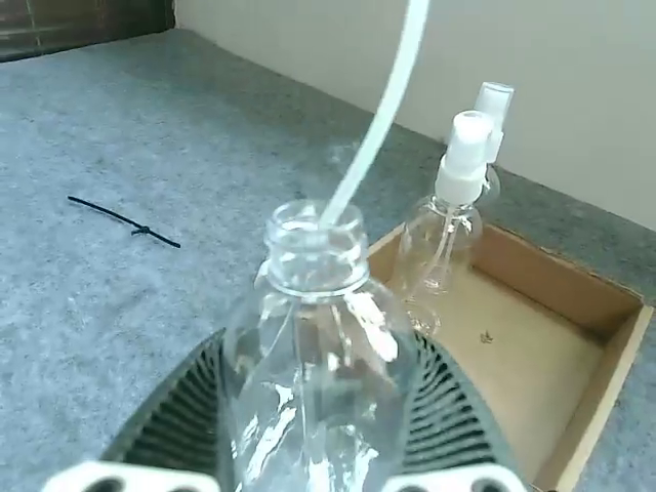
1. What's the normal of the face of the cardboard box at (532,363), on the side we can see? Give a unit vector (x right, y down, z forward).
[0.07, -0.75, -0.66]
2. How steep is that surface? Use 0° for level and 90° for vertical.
1 degree.
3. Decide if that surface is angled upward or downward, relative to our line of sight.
Up.
